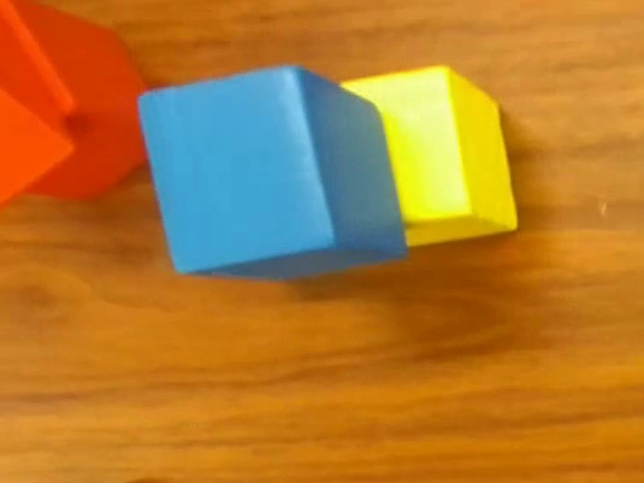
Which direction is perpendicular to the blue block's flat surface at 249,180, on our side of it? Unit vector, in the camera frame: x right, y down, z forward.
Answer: [-0.49, -0.06, -0.87]
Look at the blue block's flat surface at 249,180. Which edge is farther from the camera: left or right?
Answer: Left.
